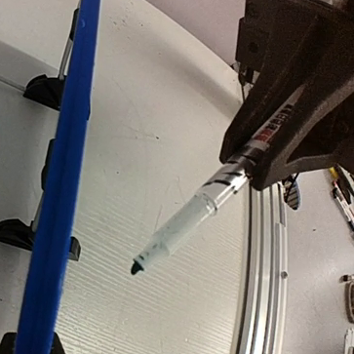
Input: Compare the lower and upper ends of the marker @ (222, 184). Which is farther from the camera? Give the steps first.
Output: Ends: lower (130, 273); upper (303, 86)
Axis, upper to lower (right, down, forward): [-0.67, 0.62, -0.41]
Result: Upper.
